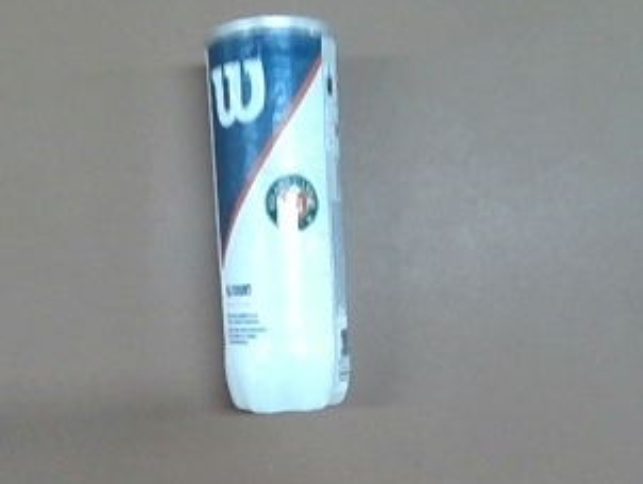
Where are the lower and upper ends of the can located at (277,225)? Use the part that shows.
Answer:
(285,411) and (268,16)
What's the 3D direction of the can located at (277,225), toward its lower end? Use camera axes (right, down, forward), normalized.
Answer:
x=0.04, y=1.00, z=-0.06
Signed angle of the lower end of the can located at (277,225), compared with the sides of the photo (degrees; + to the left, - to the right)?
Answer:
-3
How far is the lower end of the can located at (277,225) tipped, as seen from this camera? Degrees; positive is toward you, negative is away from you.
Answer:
5
